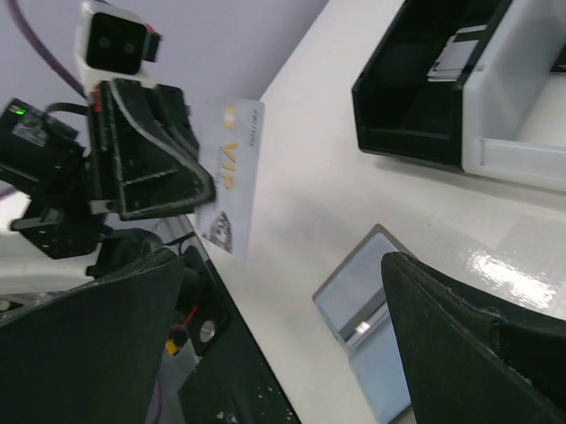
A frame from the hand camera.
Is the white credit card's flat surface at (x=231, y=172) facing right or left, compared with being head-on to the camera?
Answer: Left.
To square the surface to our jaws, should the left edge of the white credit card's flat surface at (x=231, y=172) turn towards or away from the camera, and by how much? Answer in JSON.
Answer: {"turn": "towards", "degrees": 44}
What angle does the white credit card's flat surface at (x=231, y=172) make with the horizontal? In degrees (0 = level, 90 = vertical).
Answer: 30°.
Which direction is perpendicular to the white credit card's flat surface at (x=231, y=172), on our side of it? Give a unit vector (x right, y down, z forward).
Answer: (-0.70, 0.06, -0.71)
